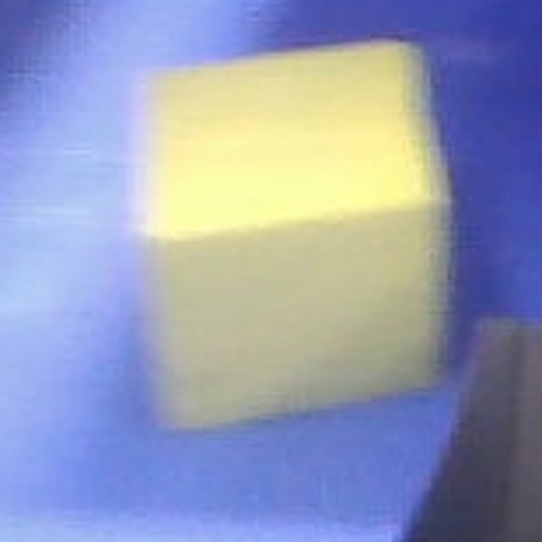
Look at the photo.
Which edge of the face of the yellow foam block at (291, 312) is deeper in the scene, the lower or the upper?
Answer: Lower
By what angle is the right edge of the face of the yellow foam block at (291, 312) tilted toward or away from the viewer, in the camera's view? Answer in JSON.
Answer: {"direction": "away", "degrees": 3}
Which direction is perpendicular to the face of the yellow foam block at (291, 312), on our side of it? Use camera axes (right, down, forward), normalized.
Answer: x=0.02, y=0.60, z=-0.80
